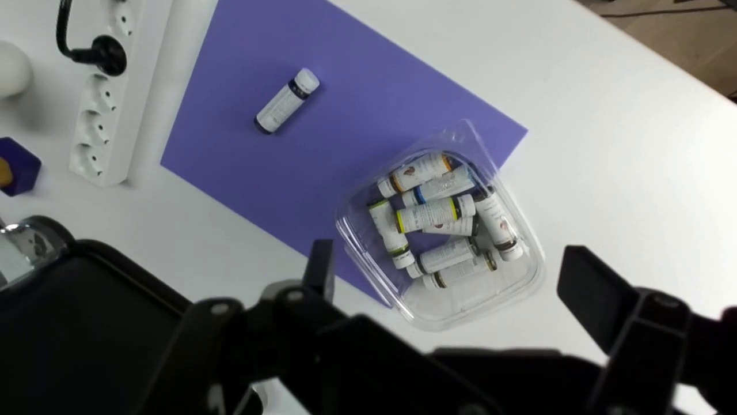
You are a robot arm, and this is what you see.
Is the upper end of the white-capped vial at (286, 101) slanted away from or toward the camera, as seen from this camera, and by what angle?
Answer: Toward by 20°.
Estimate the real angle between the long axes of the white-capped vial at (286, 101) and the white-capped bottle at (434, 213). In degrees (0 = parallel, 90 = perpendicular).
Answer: 26°.
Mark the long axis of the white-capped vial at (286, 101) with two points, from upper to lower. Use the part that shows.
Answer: (313, 73) and (259, 129)
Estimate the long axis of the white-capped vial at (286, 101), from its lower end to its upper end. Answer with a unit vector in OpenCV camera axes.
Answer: [0.73, -0.59, -0.36]
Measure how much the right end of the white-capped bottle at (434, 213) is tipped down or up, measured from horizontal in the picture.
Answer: Up by 15°.
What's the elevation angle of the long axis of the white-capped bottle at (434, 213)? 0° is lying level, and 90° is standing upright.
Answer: 10°.
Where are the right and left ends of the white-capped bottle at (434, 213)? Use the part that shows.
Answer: (474, 203) and (396, 223)
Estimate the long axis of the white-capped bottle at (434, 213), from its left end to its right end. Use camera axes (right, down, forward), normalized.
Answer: [0.95, -0.26, -0.14]
